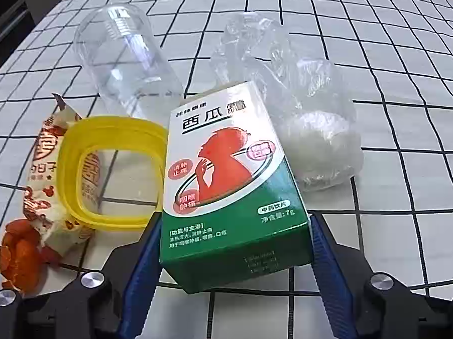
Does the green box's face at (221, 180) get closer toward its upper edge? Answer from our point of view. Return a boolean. false
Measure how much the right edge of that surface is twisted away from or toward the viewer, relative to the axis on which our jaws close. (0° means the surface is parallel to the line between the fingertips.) toward by 13 degrees
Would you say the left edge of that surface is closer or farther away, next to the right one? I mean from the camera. farther away
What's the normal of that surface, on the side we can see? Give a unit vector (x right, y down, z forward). x=-0.25, y=-0.65, z=-0.71
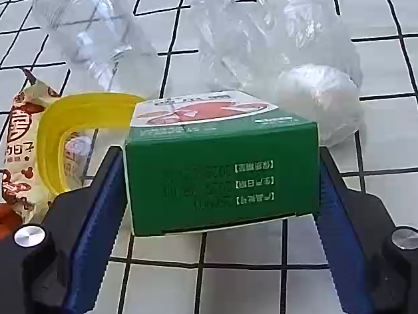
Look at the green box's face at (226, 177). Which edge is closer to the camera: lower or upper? upper
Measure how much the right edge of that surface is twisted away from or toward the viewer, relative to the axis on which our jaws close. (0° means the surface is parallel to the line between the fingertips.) away by 7 degrees
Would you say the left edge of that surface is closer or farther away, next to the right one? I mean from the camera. closer
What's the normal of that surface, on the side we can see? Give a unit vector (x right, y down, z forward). x=0.10, y=0.12, z=-0.99
